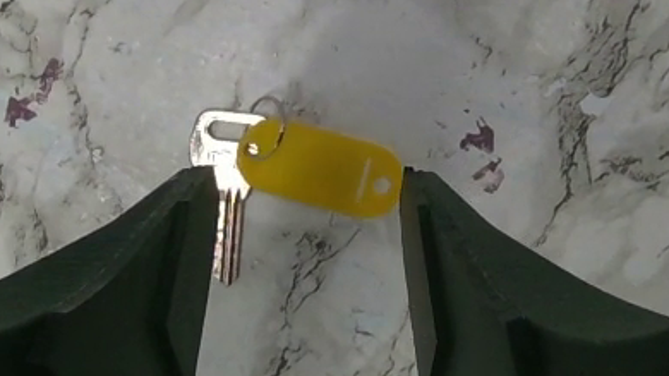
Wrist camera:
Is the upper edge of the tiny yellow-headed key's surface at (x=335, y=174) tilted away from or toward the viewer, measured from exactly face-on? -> toward
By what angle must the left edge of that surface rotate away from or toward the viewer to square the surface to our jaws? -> turn it away from the viewer by 2°
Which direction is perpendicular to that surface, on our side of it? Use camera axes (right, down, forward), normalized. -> x=0.04, y=0.34, z=-0.94
